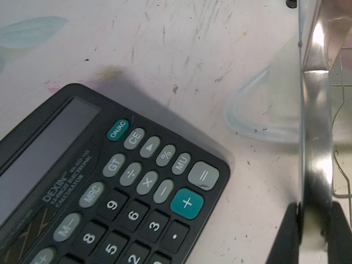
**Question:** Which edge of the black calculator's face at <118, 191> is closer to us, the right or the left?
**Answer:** right

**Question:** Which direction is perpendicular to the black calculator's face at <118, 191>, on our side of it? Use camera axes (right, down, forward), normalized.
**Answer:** x=-0.26, y=-0.14, z=-0.96

